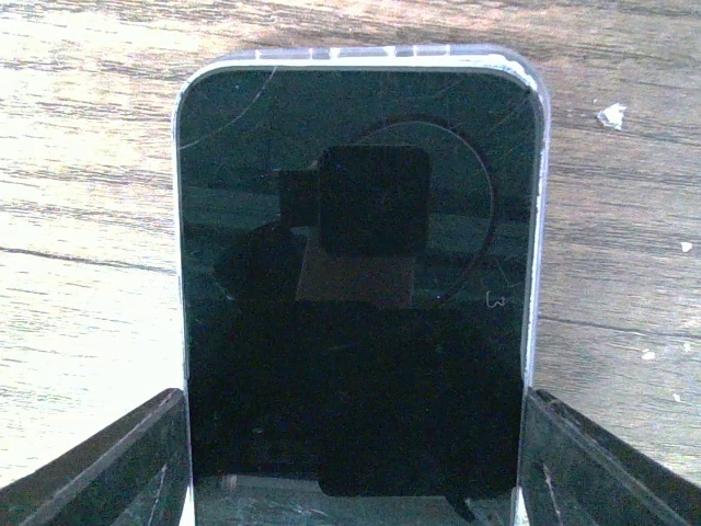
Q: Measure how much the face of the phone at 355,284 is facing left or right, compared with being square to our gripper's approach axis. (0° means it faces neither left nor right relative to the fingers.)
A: 0 deg
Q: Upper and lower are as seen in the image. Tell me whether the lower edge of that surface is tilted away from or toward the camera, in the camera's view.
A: away
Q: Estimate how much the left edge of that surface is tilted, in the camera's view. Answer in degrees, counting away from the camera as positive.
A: 0
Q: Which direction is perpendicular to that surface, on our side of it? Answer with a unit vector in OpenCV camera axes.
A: [-0.02, 0.14, -0.99]
